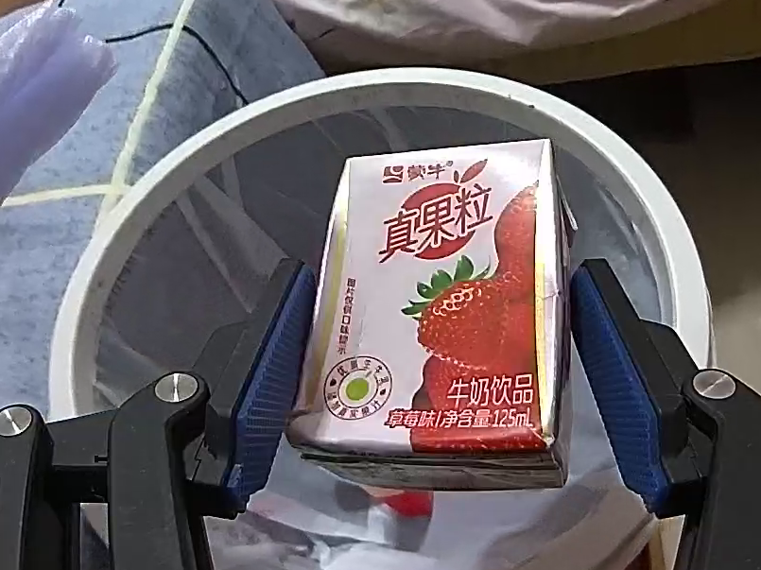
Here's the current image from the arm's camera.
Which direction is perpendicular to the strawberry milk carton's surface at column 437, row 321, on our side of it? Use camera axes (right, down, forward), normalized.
(-0.31, -0.49, -0.81)
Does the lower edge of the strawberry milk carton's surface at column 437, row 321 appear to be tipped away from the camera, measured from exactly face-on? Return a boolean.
false
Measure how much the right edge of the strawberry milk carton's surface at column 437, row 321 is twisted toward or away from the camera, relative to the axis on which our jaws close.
14 deg toward
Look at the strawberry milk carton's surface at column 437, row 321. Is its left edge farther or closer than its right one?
farther
